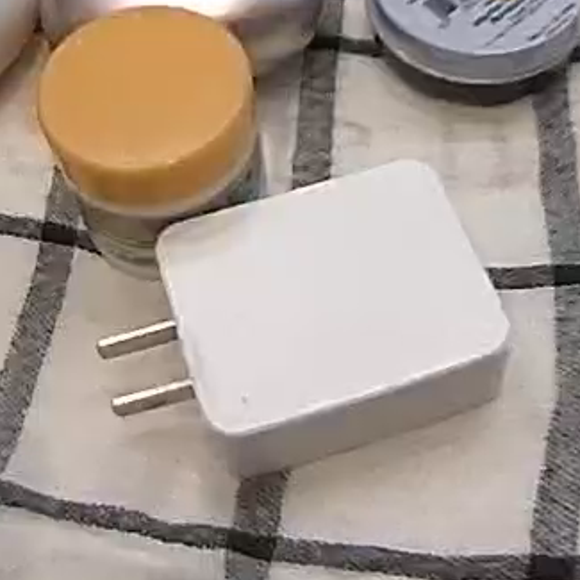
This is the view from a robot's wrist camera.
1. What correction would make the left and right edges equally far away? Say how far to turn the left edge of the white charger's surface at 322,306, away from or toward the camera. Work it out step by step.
Normal (right, down, forward): [-0.07, -0.46, -0.88]
Result: turn it toward the camera by 3°
